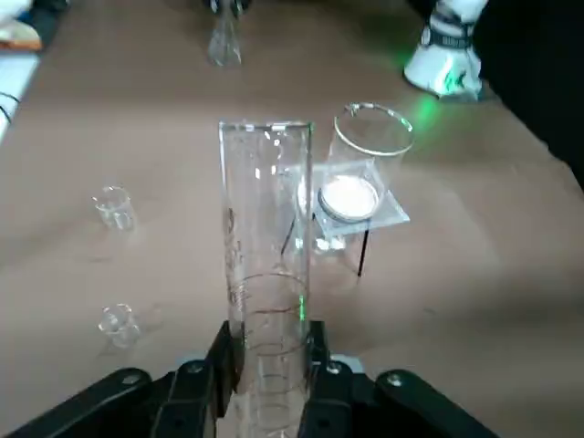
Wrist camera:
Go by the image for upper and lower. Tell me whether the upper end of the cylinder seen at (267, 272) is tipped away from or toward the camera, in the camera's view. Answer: toward
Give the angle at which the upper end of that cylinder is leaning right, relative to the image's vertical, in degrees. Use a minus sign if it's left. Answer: -3
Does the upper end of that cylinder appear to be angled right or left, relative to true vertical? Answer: left
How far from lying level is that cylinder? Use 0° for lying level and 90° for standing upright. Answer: 52 degrees
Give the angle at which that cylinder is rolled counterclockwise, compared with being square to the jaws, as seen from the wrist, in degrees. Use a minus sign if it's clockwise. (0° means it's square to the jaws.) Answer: 1
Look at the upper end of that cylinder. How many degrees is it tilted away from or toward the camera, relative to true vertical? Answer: away by 36 degrees
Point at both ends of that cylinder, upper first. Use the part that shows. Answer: (259, 122) and (276, 437)
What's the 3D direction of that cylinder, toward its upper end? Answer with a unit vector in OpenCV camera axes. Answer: x=-0.03, y=-0.97, z=-0.24
